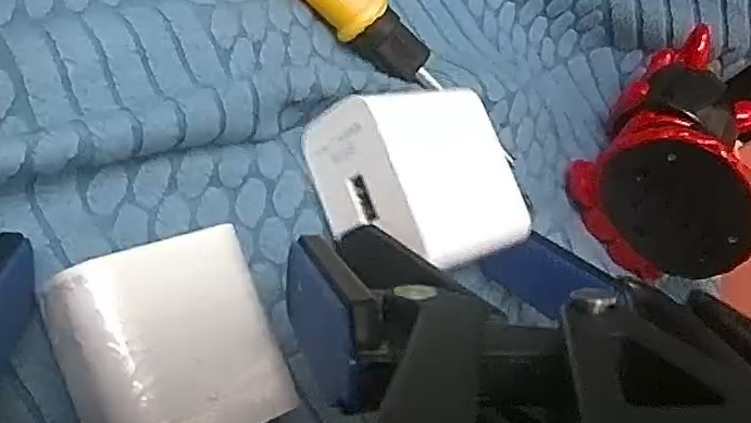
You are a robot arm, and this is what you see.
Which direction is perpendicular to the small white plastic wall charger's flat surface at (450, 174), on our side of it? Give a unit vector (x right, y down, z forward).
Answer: (0.66, -0.32, -0.68)
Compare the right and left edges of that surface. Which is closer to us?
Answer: Left.
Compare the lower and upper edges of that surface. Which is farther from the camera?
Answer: Upper.
